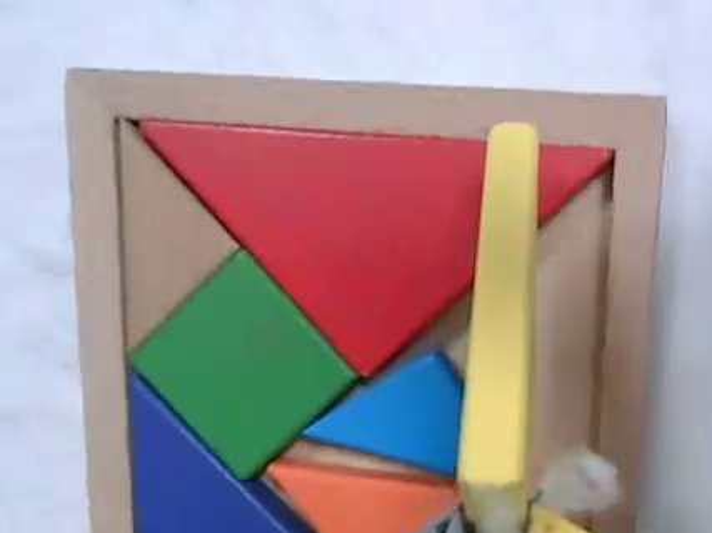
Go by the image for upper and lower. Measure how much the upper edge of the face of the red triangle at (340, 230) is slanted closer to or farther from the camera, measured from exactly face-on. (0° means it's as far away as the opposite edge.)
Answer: farther by 4°
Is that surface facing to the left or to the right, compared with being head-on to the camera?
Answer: left
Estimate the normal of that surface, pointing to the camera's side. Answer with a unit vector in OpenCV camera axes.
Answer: x=-0.27, y=-0.03, z=-0.96
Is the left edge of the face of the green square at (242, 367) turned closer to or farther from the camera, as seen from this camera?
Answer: farther
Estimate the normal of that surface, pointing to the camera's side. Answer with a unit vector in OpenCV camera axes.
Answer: x=-0.29, y=-0.01, z=-0.96
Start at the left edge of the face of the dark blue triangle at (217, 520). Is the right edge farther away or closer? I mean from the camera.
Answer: closer
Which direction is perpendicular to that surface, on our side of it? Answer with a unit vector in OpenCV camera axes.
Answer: x=-0.30, y=0.03, z=-0.95
